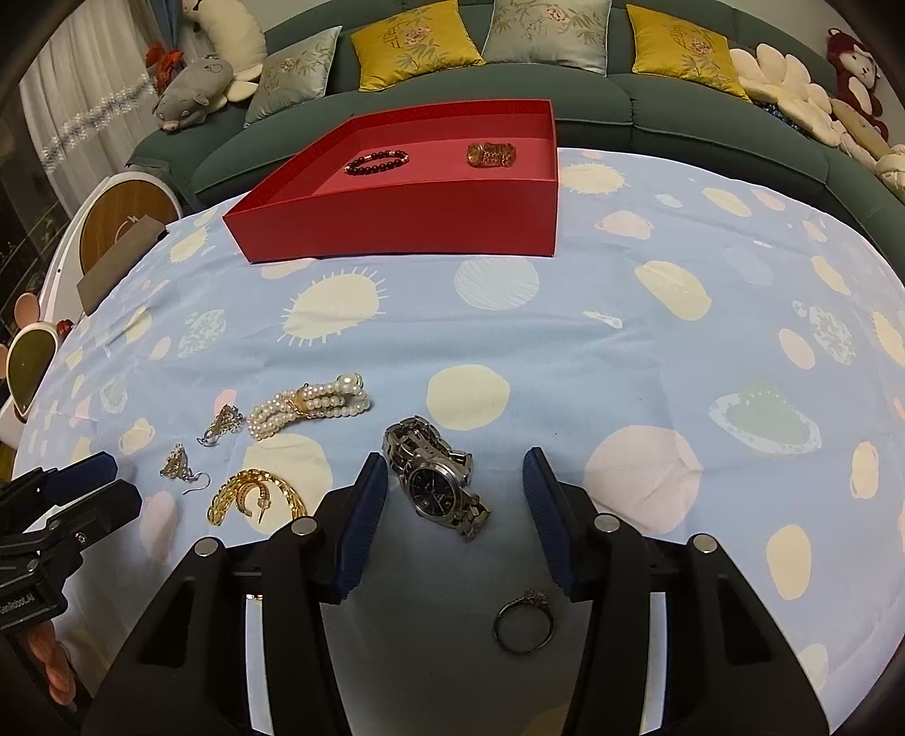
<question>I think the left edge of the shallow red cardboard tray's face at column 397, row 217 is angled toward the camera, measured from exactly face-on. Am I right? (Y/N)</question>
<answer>N</answer>
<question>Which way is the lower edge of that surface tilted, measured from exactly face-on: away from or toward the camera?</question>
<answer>Away.</answer>
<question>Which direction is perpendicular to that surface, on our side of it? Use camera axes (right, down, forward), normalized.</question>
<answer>[-0.22, 0.81, -0.54]</answer>
